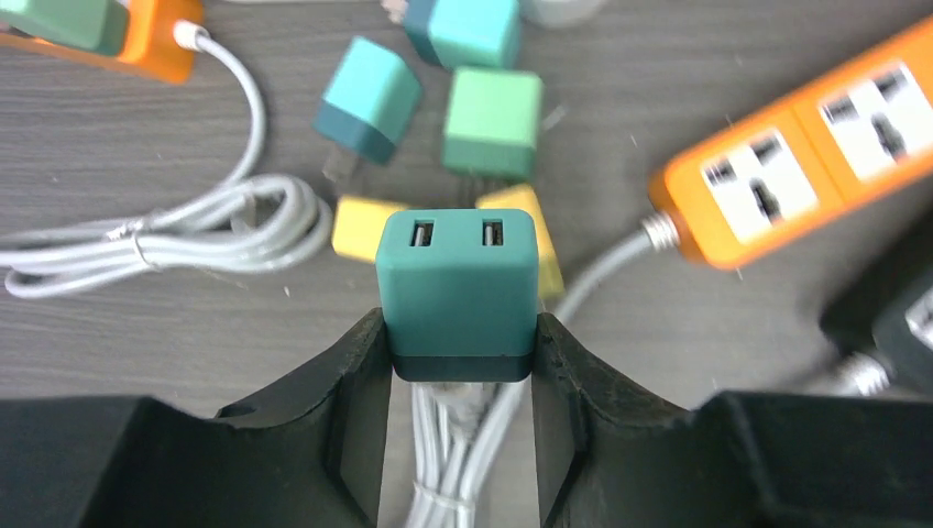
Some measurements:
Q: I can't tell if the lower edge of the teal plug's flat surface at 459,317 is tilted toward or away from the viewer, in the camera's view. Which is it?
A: away from the viewer
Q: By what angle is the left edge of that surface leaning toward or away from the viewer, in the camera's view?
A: 5° away from the viewer
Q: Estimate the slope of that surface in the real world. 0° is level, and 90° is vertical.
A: 31°
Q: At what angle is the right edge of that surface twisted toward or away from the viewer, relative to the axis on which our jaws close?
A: 3° toward the viewer
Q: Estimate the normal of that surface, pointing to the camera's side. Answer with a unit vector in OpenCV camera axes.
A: (-0.05, 0.53, -0.85)
